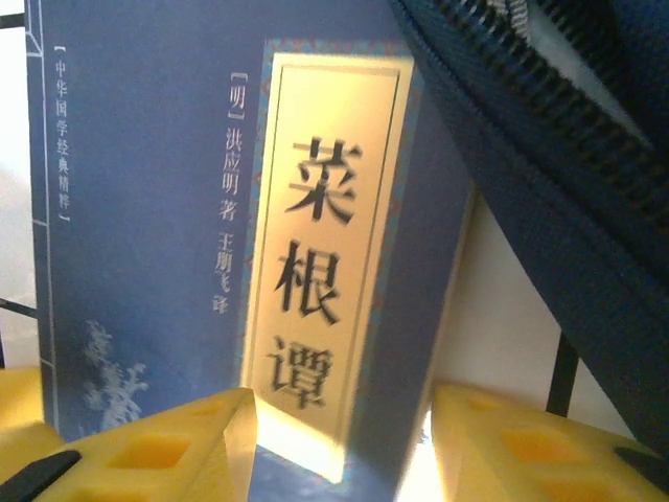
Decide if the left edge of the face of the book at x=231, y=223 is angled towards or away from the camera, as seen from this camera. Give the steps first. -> Normal (right, down, forward): (-0.43, 0.16, -0.89)
Result: Away from the camera.
